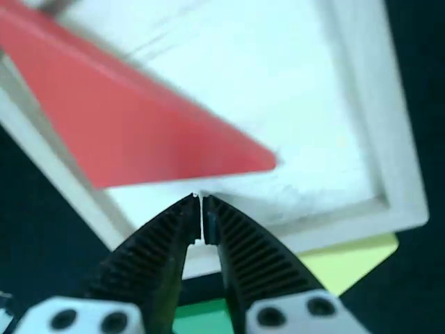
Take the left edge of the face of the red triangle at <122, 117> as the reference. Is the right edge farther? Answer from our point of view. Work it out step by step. Normal (right, down, forward): x=-0.09, y=0.58, z=-0.81
Result: No.
